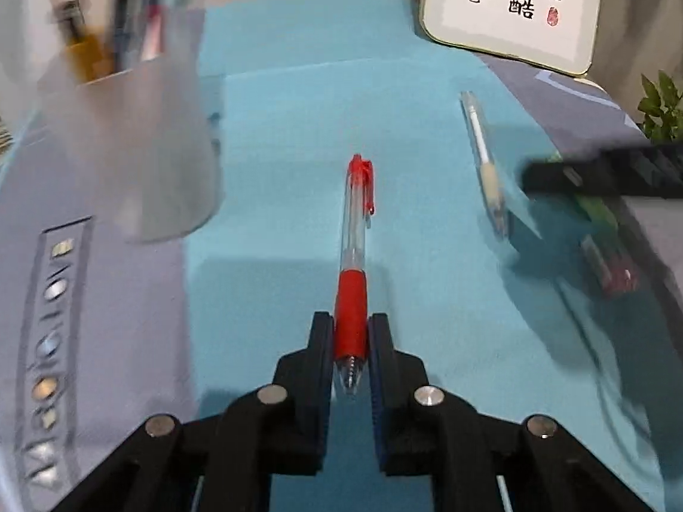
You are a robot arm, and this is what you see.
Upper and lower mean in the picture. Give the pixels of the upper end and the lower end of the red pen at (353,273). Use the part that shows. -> (359,154) and (347,392)
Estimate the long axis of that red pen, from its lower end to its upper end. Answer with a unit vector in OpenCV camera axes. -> (0.06, -0.66, 0.75)
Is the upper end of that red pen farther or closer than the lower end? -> farther
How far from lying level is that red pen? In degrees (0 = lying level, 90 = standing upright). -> 17 deg
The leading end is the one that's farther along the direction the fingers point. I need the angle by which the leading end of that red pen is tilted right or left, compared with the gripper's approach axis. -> 2 deg right
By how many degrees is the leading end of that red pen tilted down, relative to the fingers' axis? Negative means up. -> -23
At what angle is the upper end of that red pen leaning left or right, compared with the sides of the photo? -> 3 deg right
